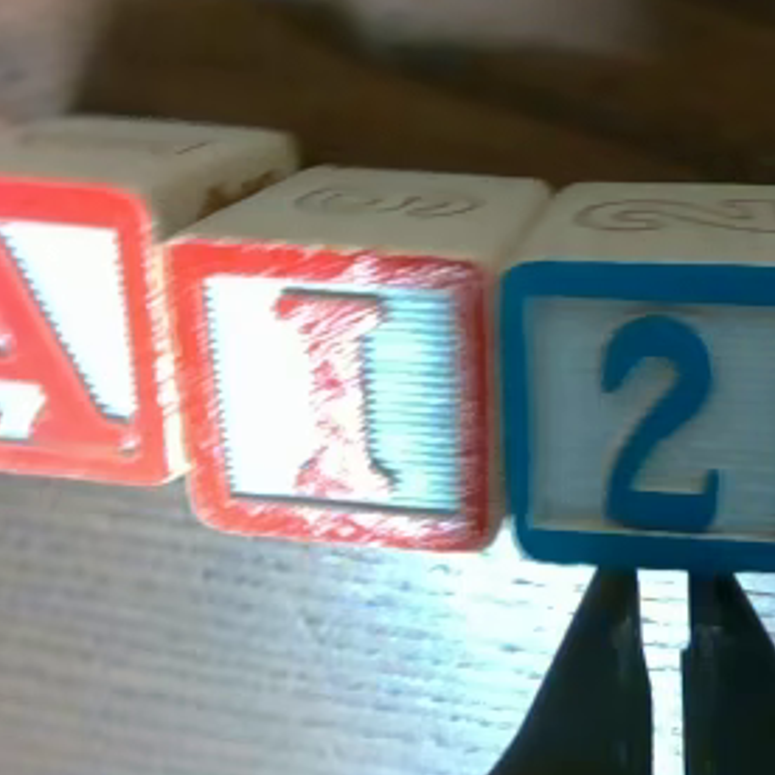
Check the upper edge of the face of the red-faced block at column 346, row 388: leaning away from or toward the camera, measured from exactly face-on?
toward the camera
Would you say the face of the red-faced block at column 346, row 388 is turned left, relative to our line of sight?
yep
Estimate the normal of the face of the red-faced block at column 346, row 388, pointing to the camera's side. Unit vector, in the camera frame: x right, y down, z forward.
x=-0.35, y=0.42, z=-0.84
